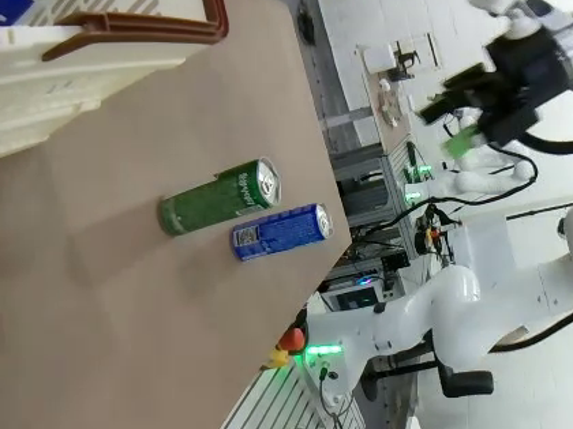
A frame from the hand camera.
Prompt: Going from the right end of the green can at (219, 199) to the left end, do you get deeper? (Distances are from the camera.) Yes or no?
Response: yes

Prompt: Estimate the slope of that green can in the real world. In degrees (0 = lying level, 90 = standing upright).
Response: 83 deg

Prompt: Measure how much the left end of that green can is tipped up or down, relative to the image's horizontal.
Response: down by 24 deg

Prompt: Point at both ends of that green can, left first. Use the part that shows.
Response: (161, 225) and (277, 174)

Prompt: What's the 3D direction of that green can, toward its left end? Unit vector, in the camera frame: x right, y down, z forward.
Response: (-0.88, 0.32, 0.36)

